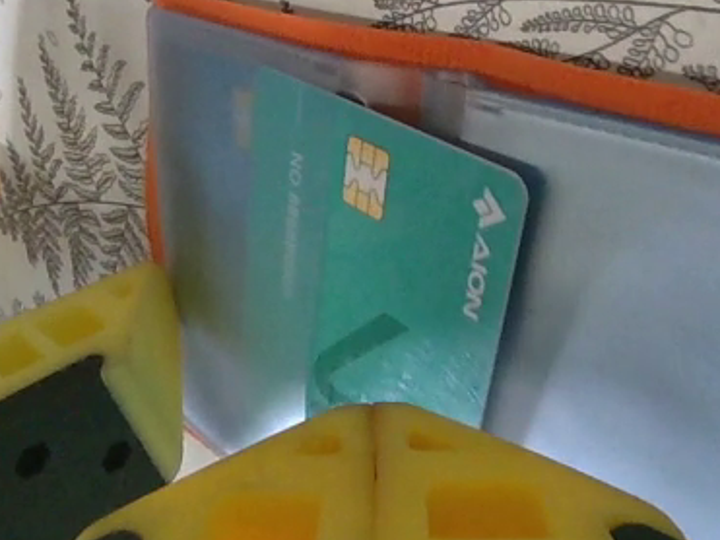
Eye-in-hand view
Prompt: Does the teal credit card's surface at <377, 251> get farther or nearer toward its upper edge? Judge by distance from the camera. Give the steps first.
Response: Normal (right, down, forward): x=-0.66, y=0.30, z=-0.68
Result: Nearer

